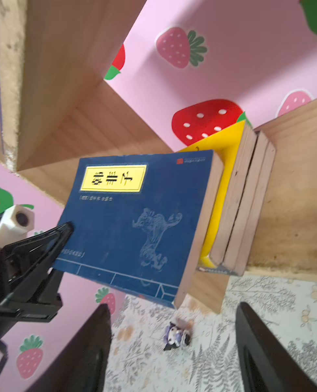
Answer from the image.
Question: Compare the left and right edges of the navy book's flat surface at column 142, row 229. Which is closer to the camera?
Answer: right

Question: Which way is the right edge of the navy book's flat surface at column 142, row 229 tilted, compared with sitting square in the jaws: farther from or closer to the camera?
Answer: closer

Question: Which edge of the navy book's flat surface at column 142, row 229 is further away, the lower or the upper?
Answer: upper

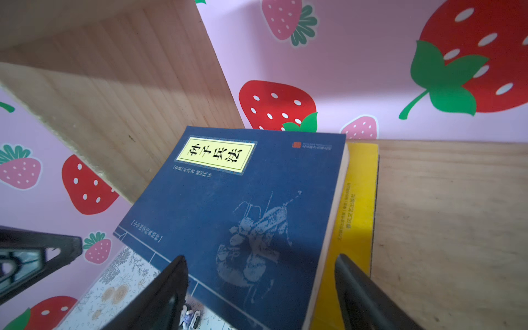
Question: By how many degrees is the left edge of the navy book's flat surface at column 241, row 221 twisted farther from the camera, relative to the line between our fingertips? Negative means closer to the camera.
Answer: 21

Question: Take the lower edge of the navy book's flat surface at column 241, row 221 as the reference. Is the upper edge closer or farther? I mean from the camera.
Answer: farther

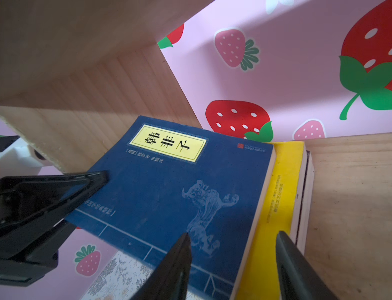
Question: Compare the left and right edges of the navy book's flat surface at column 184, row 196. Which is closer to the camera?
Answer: right

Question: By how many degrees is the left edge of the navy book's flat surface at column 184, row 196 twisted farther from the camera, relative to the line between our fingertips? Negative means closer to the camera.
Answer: 8

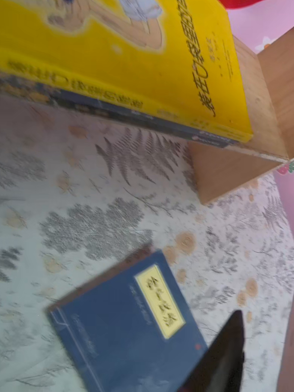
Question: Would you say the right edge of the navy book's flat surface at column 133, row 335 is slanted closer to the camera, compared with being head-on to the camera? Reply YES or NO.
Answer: NO

